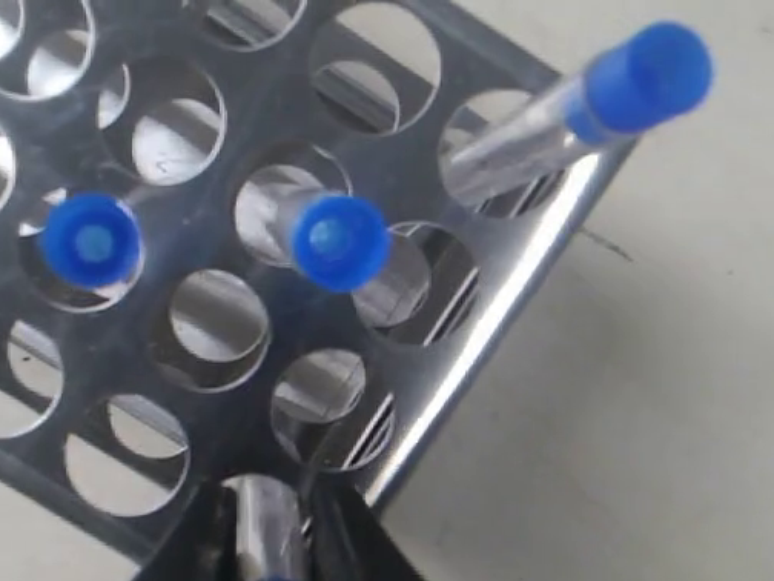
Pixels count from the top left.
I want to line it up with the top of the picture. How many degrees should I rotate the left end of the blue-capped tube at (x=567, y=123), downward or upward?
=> Turn it 29 degrees up
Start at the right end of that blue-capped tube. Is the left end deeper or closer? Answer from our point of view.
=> Deeper
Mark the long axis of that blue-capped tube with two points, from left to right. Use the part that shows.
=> (x=447, y=190) and (x=706, y=47)
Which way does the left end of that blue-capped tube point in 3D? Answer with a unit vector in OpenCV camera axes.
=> (-0.40, 0.14, 0.91)
